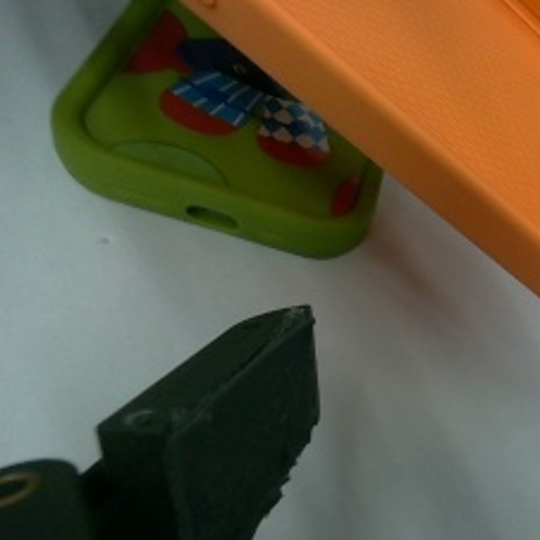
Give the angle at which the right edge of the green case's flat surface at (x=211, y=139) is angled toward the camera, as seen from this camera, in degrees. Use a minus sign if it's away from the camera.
-4
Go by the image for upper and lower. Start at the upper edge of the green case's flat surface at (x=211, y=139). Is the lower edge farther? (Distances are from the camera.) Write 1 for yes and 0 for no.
0
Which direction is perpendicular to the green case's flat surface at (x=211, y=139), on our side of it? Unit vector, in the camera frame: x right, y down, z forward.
(0.10, -0.48, -0.87)
